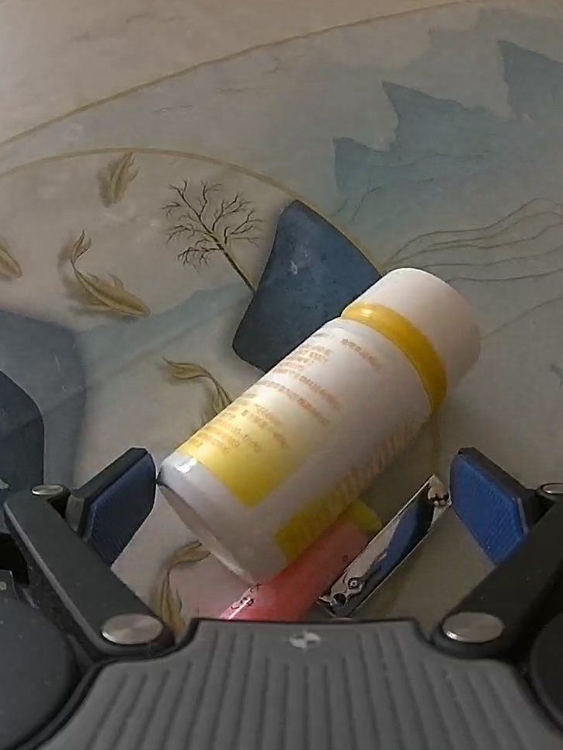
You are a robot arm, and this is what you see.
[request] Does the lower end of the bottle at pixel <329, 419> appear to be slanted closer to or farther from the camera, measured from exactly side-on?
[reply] closer
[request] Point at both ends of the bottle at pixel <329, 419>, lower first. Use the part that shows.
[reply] <203, 546> and <451, 287>
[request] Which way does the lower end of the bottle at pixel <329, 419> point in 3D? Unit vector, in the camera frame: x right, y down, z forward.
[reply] (-0.67, 0.63, -0.39)
